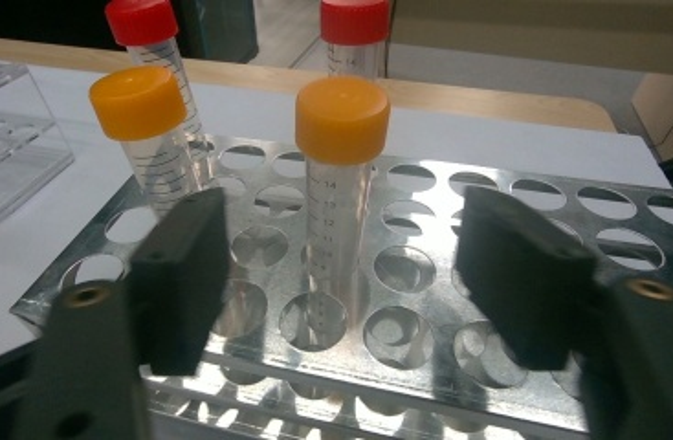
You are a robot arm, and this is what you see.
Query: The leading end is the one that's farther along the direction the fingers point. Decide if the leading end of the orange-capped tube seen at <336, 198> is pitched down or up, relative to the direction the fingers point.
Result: down
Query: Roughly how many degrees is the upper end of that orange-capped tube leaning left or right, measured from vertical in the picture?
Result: right by 4°
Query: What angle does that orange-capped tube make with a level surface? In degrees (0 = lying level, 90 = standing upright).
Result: 88°
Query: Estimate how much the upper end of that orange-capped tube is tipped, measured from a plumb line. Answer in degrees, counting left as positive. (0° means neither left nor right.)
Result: -2
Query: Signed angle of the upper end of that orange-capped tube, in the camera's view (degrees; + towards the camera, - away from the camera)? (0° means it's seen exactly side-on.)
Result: 46
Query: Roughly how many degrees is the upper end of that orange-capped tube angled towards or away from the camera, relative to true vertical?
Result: towards the camera by 2°
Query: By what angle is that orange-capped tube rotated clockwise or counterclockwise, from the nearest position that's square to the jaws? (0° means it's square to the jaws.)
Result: 0°
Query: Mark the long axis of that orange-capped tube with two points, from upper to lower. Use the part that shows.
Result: <344, 77> and <328, 316>
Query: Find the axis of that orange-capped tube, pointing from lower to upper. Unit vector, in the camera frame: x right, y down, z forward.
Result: (0.05, -0.71, -0.70)
